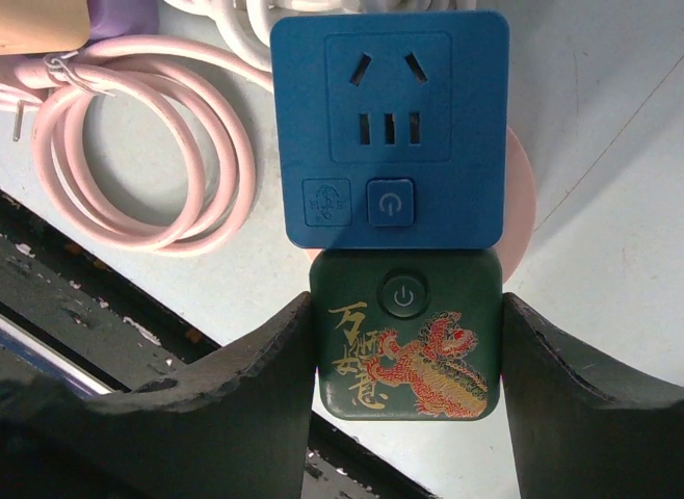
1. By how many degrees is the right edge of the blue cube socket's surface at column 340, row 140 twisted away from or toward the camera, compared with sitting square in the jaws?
toward the camera by 2°
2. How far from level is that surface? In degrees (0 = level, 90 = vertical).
3°
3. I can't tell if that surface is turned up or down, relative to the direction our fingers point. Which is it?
up
